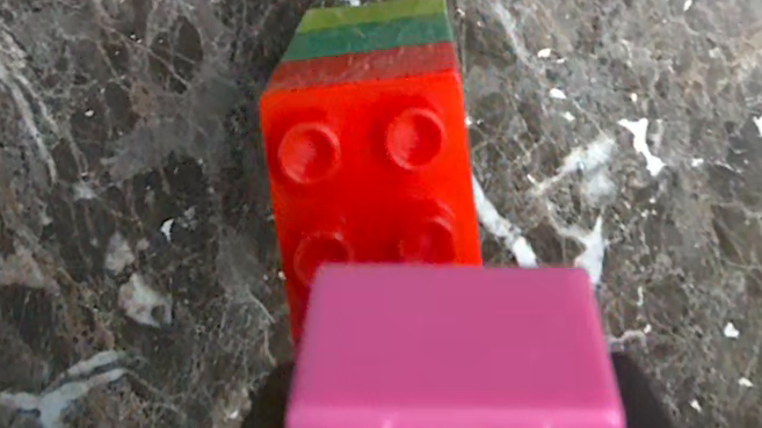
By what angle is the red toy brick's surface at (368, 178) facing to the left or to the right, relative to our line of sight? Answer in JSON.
{"direction": "left", "degrees": 4}
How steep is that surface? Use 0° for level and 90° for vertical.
6 deg.
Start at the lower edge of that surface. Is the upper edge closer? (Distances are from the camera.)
Yep.
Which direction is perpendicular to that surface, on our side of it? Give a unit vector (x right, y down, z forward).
[-0.05, 0.34, -0.94]
